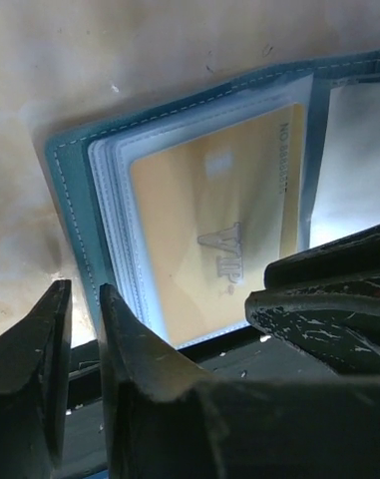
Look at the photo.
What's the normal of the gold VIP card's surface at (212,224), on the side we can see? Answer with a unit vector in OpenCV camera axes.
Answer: (0.41, 0.53, -0.74)
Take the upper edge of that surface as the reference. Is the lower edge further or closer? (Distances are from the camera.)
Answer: further
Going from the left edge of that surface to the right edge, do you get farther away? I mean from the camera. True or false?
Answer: true
